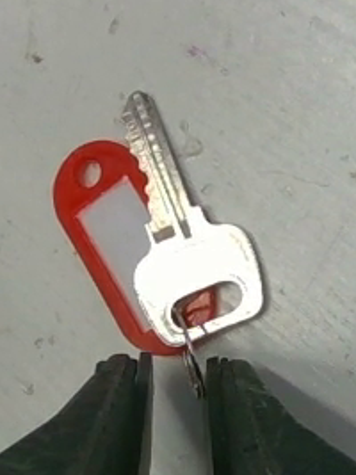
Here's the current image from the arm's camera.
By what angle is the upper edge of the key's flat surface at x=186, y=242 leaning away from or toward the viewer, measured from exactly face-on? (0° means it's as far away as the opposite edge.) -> Away by 6°.
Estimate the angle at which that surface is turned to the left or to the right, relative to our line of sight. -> Left by 22°.
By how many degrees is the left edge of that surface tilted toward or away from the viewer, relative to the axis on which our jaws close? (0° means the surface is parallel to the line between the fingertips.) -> Away by 22°.
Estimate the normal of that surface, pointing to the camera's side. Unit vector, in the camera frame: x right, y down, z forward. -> (-0.38, -0.10, -0.92)
